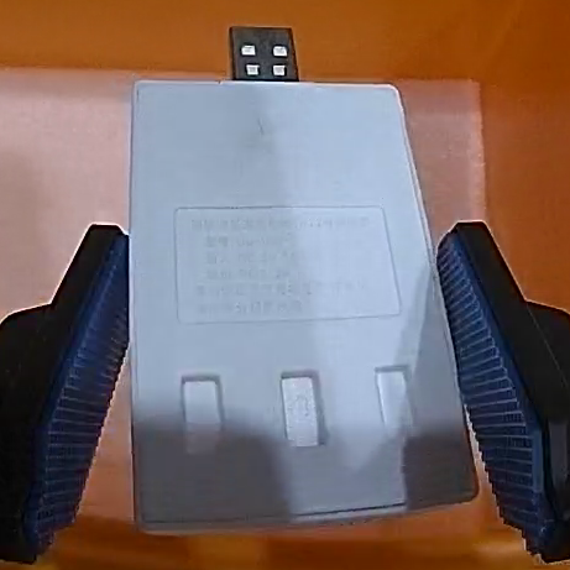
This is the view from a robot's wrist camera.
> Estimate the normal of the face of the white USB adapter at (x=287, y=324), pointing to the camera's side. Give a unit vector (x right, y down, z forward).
(0.06, -0.23, -0.97)
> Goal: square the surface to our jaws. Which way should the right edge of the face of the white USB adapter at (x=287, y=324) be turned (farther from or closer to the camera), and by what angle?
turn it closer to the camera by 3°
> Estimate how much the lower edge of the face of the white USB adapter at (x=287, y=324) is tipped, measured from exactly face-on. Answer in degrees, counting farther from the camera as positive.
-10
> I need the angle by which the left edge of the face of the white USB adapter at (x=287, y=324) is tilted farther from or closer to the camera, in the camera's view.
closer to the camera by 3°
